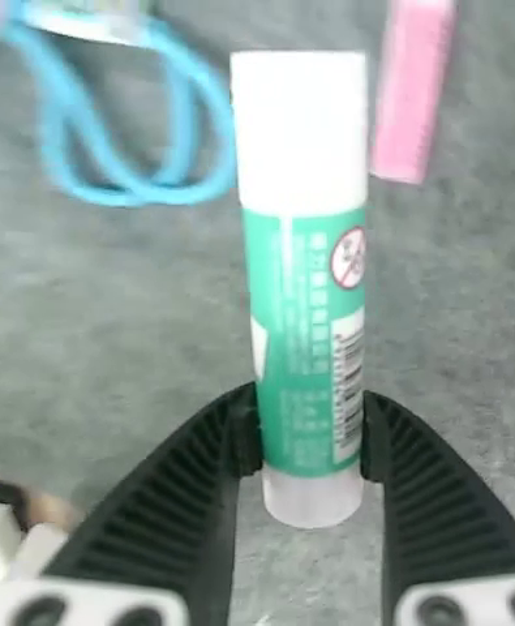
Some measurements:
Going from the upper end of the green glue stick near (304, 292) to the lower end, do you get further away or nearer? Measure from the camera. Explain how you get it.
Ends: lower (314, 527); upper (293, 50)
Axis, upper to lower (right, down, forward): [0.07, 0.90, 0.43]
Result: Further away.
